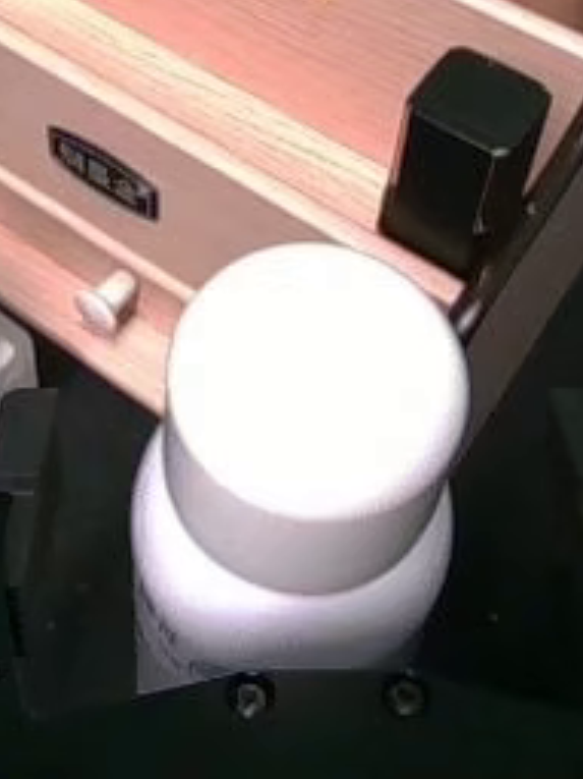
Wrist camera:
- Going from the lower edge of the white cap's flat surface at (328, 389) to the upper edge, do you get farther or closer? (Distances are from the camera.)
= farther
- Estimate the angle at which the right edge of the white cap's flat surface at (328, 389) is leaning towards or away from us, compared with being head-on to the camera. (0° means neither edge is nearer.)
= away by 4 degrees
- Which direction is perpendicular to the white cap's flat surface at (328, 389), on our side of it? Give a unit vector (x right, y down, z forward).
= [0.03, -0.41, -0.91]
